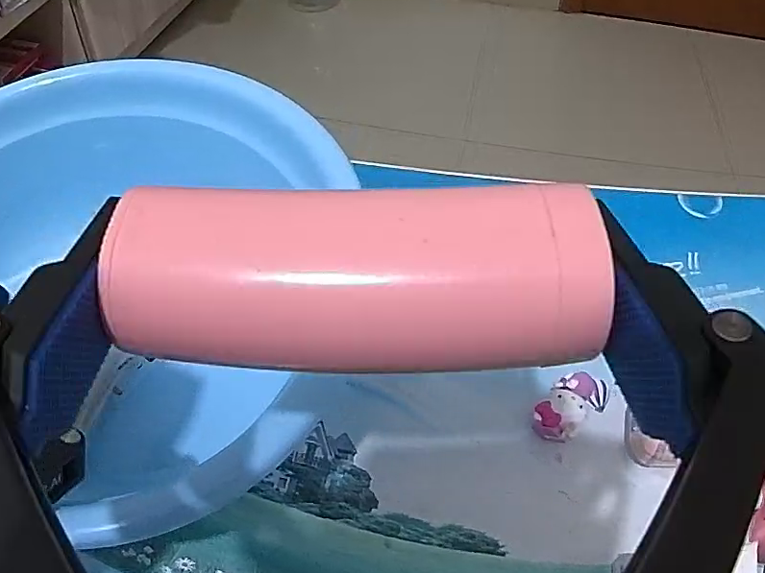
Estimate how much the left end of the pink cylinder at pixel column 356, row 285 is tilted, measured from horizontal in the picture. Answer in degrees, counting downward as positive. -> 1
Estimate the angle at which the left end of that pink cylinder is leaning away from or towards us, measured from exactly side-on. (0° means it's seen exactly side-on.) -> 3° away
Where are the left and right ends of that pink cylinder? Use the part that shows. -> column 98, row 275 and column 612, row 264
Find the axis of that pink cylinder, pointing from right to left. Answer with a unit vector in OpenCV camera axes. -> (-1.00, 0.03, 0.00)
